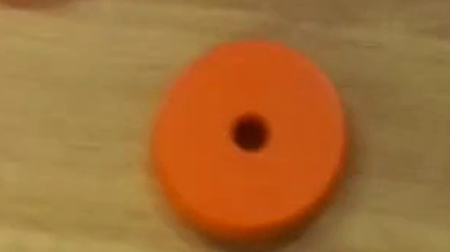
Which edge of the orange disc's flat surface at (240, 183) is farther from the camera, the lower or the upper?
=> The upper edge
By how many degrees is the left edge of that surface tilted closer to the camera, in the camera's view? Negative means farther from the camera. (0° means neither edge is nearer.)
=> -1
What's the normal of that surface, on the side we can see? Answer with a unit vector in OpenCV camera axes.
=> x=-0.03, y=-0.26, z=-0.96
